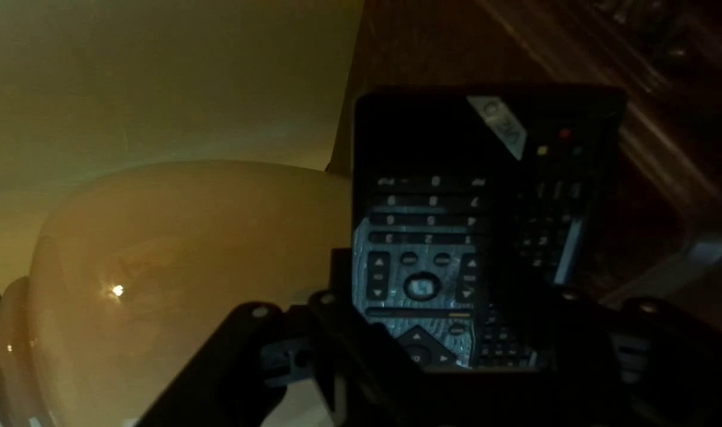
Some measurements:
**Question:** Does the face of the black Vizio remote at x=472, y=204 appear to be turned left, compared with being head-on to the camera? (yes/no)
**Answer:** No.

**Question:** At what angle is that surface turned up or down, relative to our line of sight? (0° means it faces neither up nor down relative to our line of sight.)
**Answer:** 24 deg down.

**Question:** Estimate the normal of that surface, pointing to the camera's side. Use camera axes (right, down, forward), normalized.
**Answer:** x=0.14, y=0.40, z=-0.91

